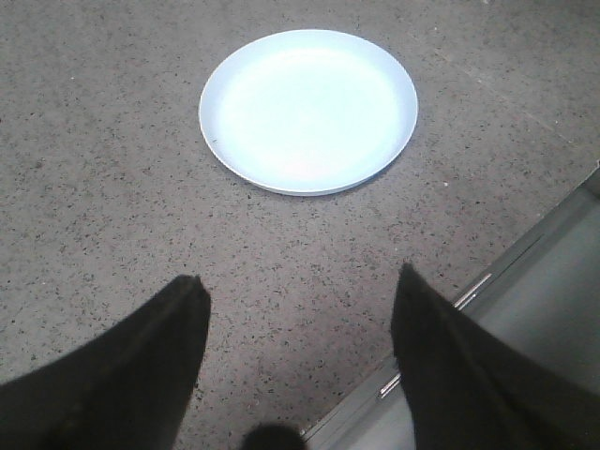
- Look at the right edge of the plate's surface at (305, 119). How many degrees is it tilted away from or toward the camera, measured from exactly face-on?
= toward by 3 degrees
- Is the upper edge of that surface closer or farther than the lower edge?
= farther
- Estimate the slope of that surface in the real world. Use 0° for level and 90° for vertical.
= 1 degree
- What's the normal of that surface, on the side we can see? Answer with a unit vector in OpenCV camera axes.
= [-0.05, -0.48, -0.87]
